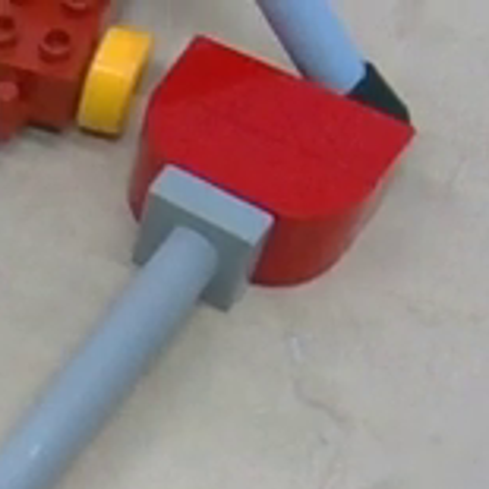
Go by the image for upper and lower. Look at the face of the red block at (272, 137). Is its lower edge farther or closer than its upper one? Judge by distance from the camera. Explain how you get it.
Normal (right, down, forward): (0.16, -0.55, -0.82)
Result: closer
